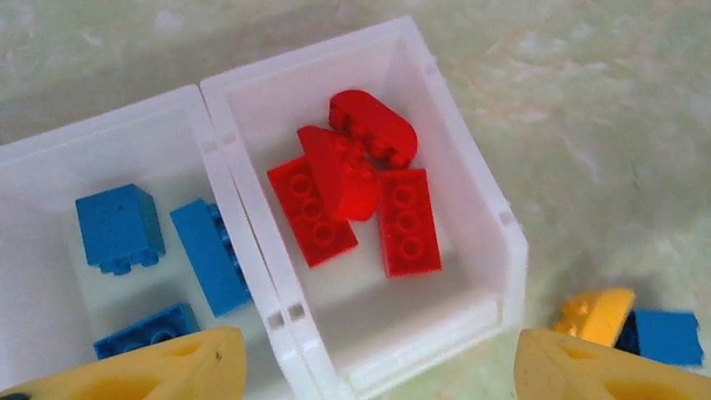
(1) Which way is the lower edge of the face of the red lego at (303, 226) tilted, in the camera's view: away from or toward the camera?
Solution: Toward
